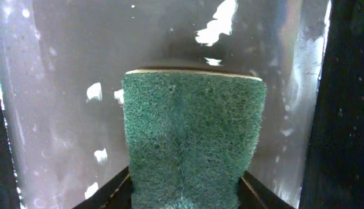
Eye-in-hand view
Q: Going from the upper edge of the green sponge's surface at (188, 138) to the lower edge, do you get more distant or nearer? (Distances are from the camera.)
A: more distant
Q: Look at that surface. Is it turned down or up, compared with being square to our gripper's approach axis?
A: up
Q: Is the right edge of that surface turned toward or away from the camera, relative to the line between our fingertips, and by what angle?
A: 3° toward the camera
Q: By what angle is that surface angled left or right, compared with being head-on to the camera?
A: 2° left
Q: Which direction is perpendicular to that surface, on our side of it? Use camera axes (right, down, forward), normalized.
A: [-0.06, 0.23, -0.97]
